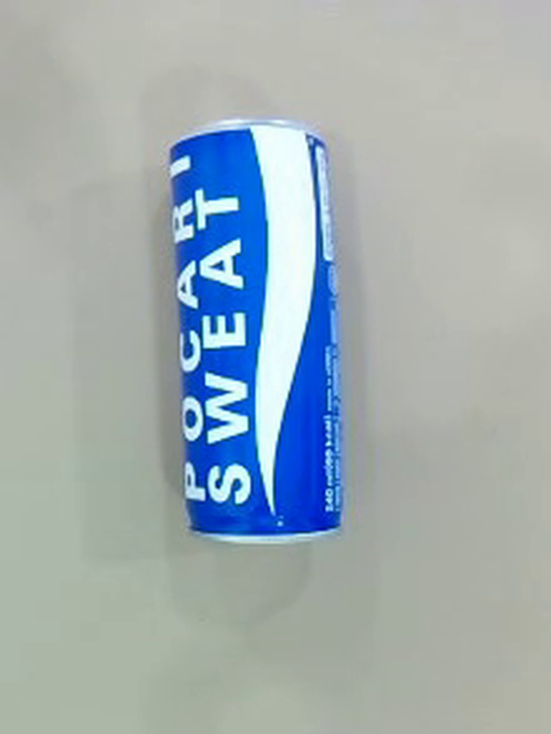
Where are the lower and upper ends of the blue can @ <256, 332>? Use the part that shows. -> <260, 542> and <244, 122>
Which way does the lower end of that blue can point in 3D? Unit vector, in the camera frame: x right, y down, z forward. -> (0.02, 1.00, -0.05)
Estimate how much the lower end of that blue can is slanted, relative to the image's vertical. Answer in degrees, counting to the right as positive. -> 2
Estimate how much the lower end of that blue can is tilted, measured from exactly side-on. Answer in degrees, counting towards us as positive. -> 6
